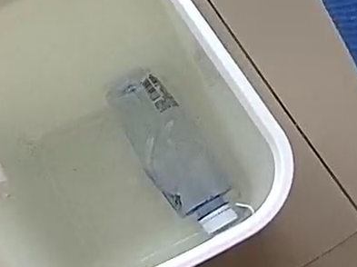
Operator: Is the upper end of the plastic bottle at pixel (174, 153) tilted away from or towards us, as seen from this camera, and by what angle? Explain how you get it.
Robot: Ends: upper (127, 75); lower (222, 229)
Axis, lower to upper (right, down, forward): (-0.50, -0.85, 0.16)
Result: 8° away
